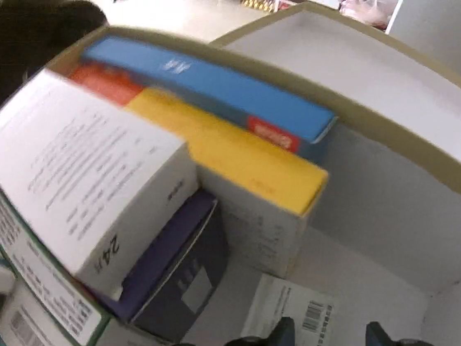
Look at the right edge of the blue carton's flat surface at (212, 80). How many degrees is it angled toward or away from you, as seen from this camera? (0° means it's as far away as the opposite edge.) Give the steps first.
Normal (right, down, forward): [-0.03, -0.62, -0.79]
Result: 4° toward.
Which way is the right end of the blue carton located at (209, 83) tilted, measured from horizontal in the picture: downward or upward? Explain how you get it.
Ends: right (330, 139); left (86, 44)
Result: Down.
